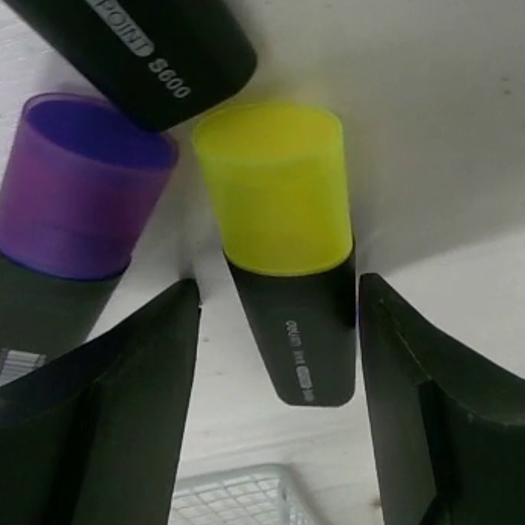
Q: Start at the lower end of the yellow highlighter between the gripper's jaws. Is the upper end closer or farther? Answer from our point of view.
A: Closer.
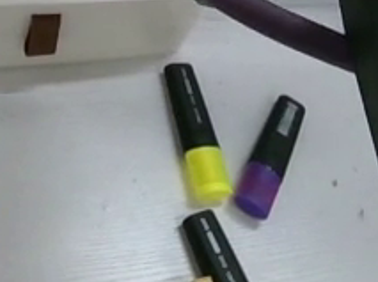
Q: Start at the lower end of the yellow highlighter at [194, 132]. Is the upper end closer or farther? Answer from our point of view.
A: Farther.
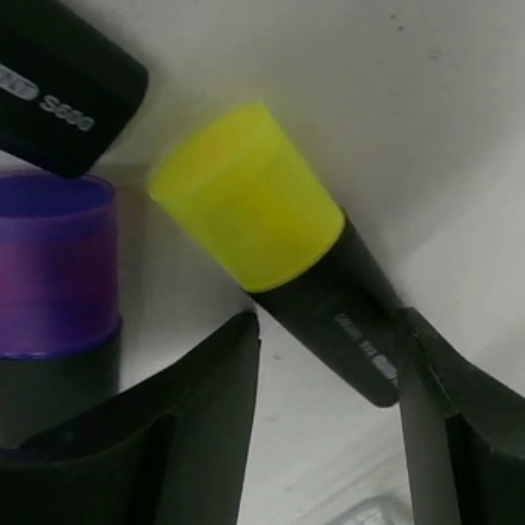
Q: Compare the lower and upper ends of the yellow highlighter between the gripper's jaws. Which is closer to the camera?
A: Upper.
